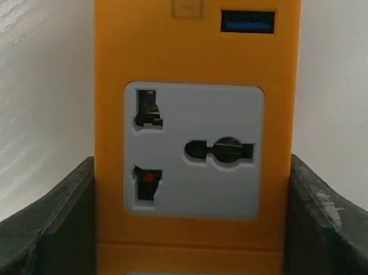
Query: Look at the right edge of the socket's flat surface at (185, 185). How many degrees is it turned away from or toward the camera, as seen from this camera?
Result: 3° toward
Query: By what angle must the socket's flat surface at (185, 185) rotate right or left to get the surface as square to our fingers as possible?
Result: turn it 2° right
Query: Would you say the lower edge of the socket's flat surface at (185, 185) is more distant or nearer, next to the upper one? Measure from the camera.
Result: more distant
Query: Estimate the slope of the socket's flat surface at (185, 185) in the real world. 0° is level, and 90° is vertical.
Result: 17°
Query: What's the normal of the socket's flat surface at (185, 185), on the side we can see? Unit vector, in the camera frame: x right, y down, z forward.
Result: (-0.05, 0.24, -0.97)
